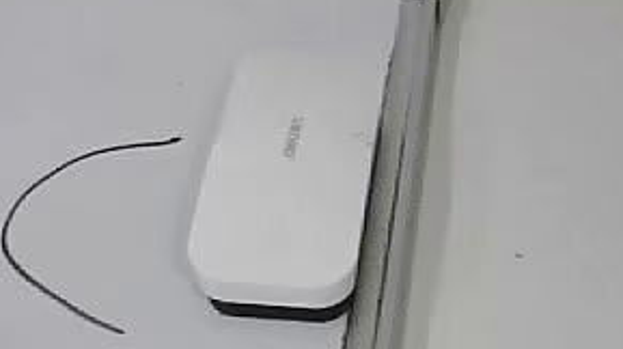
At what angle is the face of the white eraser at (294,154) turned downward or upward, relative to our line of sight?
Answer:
Up by 48°.
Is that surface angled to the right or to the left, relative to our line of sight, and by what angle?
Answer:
Left by 4°.
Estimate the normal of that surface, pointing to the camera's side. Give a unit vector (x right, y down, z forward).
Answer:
[-0.03, -0.73, -0.68]
